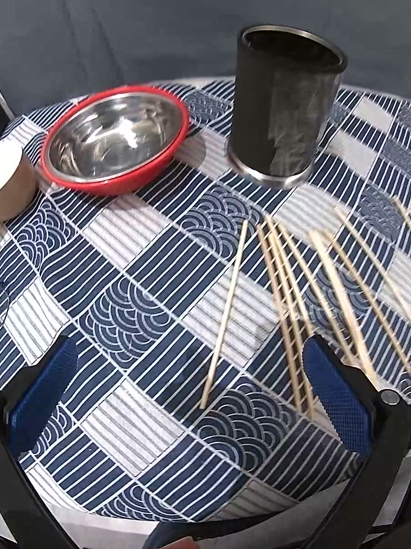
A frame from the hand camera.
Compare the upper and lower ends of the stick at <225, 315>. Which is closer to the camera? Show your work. Ends: lower <201, 408>; upper <246, 219>
Axis, upper to lower (right, down, forward): [-0.24, 0.91, -0.33]
Result: Lower
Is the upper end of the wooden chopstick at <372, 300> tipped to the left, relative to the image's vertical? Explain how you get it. Ends: upper <325, 231>; lower <410, 374>
Result: Yes
